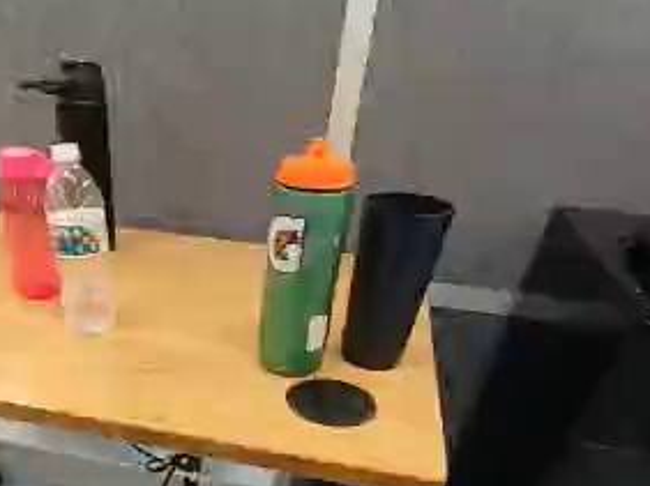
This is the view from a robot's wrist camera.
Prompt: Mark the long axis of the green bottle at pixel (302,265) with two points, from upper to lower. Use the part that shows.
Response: (324,139) and (283,374)

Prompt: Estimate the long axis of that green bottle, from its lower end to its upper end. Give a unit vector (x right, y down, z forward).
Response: x=0.15, y=-0.95, z=-0.26

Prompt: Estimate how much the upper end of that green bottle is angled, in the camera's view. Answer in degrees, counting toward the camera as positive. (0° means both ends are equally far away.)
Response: 18

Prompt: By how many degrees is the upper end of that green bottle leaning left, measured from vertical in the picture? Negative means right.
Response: -10

